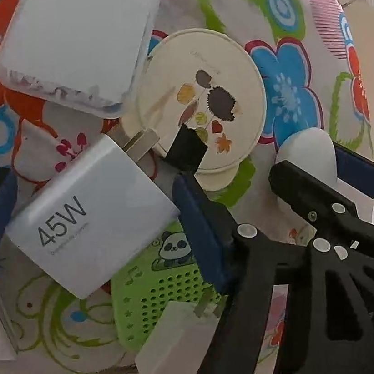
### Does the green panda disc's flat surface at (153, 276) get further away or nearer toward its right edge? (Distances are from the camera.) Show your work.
Normal (right, down, forward): x=0.41, y=0.17, z=-0.90
Result: Further away.

